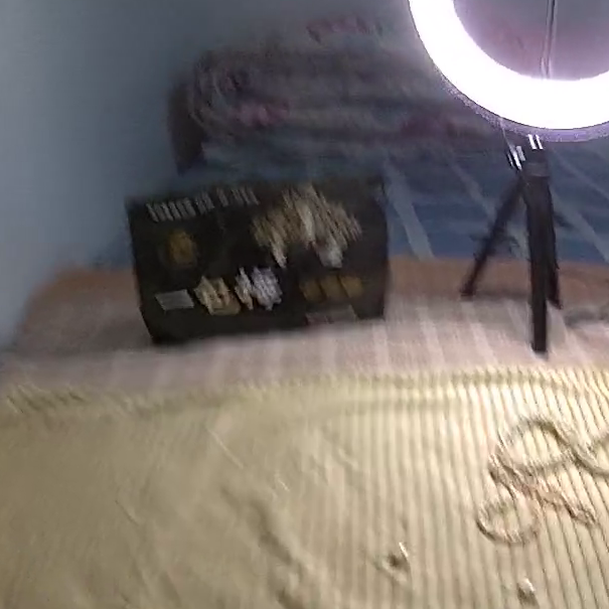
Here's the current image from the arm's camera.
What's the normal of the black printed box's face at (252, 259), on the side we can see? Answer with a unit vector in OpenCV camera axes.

(0.16, 0.26, -0.95)

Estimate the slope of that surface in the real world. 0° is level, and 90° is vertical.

79 degrees

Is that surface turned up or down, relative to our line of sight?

Down

